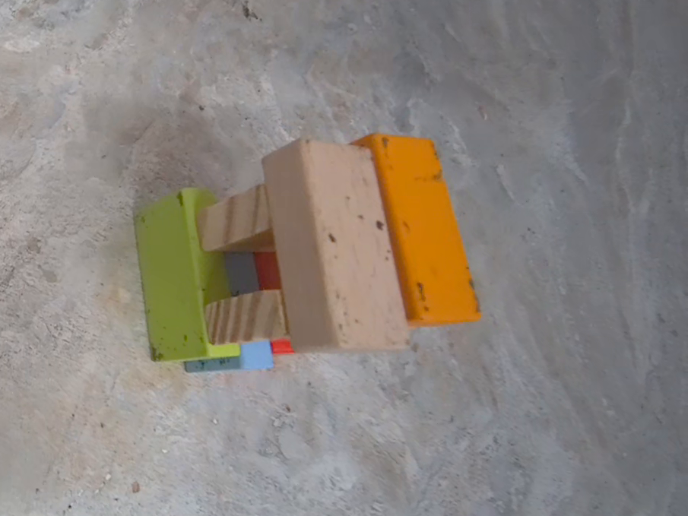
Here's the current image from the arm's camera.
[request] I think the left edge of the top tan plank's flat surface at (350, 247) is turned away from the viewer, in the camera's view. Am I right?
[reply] No.
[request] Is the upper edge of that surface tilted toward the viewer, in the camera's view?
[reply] No.
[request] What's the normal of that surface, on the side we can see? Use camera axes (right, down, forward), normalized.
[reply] x=0.80, y=-0.24, z=-0.56
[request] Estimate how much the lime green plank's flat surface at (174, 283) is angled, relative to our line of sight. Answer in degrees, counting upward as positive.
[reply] 1
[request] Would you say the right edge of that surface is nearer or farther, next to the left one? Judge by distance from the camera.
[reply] Nearer.
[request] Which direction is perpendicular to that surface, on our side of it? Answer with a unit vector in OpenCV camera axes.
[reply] x=-0.55, y=-0.04, z=-0.83
